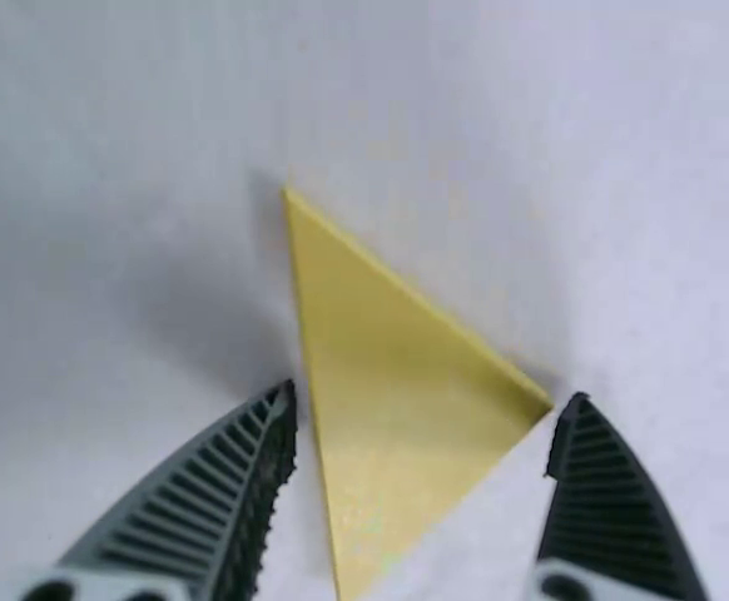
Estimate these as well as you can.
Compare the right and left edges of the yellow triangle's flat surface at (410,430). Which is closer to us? Left.
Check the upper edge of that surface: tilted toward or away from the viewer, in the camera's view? Toward.
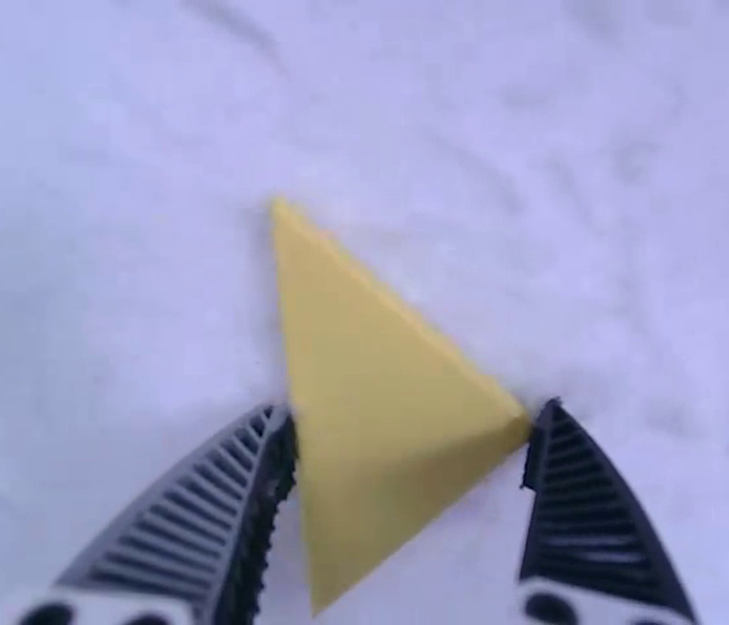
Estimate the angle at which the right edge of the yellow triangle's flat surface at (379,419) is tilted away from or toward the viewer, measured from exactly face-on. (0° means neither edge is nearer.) Toward by 2°.
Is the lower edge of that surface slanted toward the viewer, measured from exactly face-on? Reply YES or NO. NO
